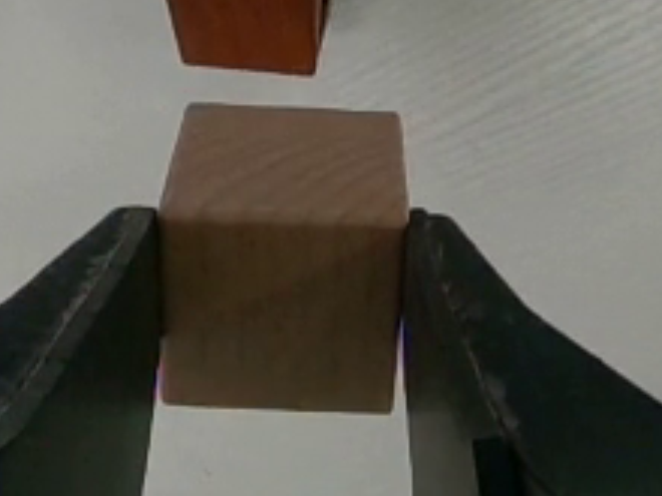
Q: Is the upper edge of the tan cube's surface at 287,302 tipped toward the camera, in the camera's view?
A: Yes.
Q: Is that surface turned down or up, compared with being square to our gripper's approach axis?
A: Up.
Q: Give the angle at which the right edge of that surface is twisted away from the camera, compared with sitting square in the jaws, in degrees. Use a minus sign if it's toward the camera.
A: 0
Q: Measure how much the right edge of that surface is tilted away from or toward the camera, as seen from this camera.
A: Toward by 2°.
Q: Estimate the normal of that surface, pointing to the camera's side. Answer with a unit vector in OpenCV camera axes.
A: (0.00, 0.49, -0.87)
